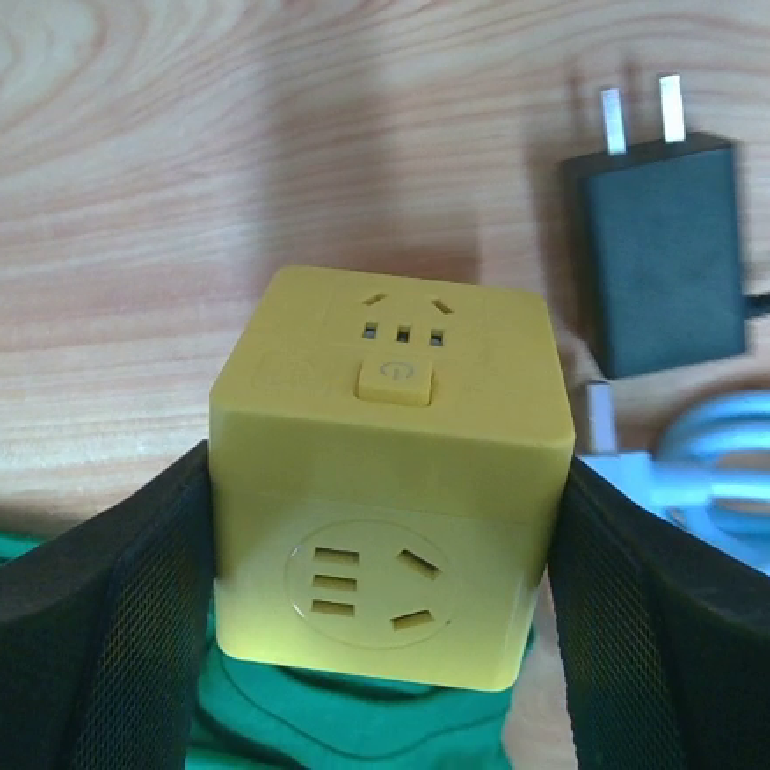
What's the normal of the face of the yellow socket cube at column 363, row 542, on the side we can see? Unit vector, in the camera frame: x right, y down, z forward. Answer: [-0.09, 0.47, -0.88]
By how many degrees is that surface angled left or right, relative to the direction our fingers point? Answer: 4° left.
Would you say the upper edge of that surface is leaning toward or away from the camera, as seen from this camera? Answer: Toward.
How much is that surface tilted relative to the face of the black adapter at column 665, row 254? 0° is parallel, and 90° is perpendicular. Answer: 5°.
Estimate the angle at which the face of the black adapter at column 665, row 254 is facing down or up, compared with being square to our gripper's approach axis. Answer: 28° up.
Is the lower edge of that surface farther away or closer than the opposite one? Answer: Farther away.
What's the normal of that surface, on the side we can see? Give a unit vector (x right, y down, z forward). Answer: [-0.05, 0.41, -0.91]
